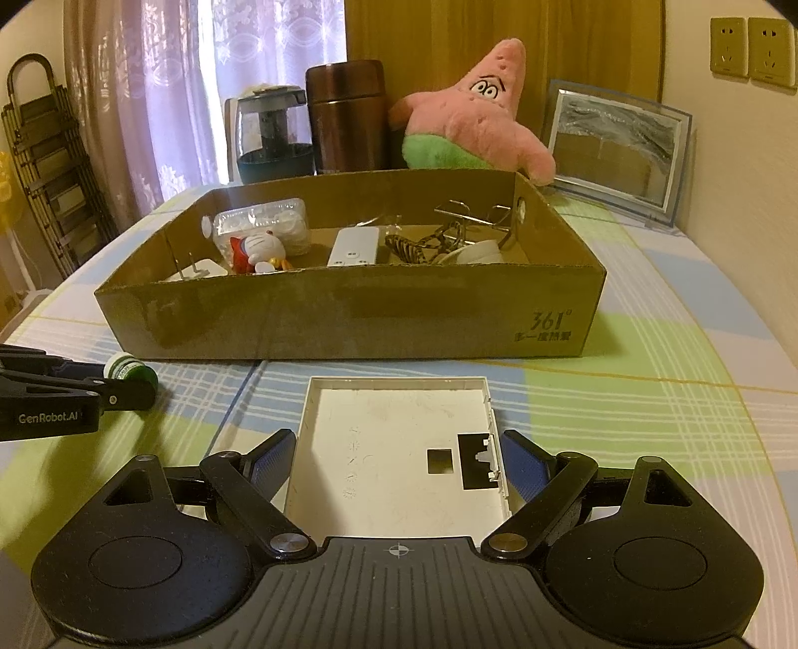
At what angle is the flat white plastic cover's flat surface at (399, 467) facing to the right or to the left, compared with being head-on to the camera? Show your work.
Normal (right, down, forward): (-0.02, -0.74, -0.67)
Result: 1 degree left
